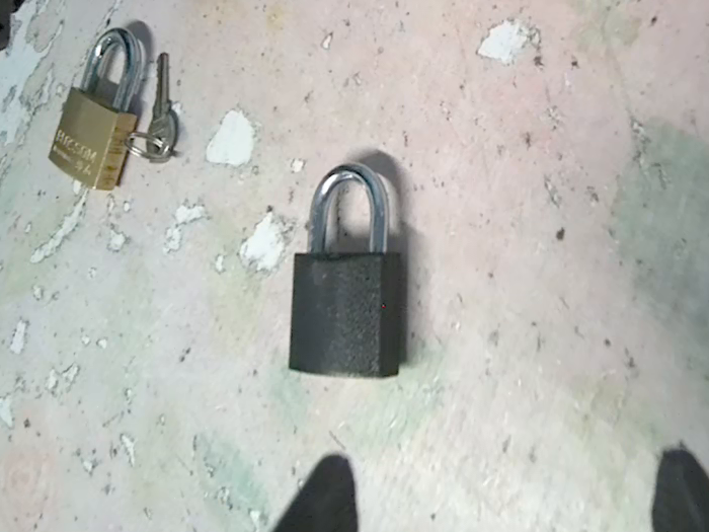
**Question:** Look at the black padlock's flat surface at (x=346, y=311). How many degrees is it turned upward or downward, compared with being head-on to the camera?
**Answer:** downward by 3°

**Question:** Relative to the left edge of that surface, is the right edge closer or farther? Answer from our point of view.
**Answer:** closer

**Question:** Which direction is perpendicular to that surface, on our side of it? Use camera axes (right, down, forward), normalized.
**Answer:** (-0.63, 0.00, -0.77)

